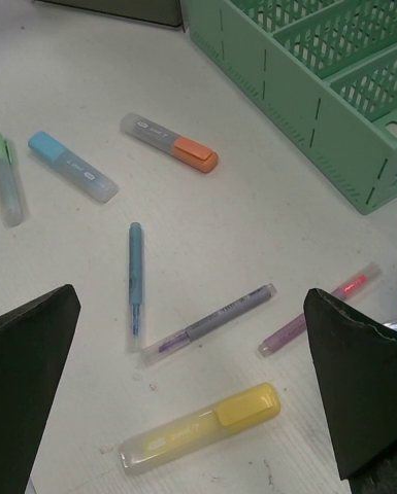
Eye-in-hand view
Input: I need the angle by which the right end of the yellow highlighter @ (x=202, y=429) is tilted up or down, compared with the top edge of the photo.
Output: 23° up
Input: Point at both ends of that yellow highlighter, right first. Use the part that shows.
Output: (x=278, y=396) and (x=122, y=463)
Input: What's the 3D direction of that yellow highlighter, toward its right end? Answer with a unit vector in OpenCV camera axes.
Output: (0.92, -0.38, 0.02)
